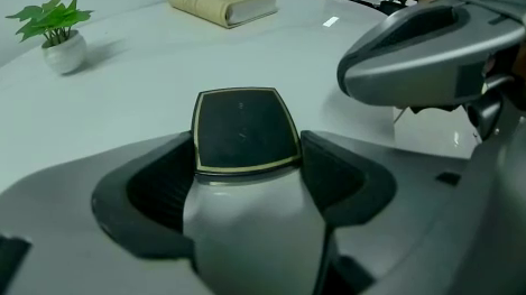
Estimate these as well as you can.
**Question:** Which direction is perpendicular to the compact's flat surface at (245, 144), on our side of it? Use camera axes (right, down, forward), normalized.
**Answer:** x=0.10, y=-0.42, z=-0.90

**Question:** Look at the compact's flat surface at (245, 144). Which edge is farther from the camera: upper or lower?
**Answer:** the upper edge

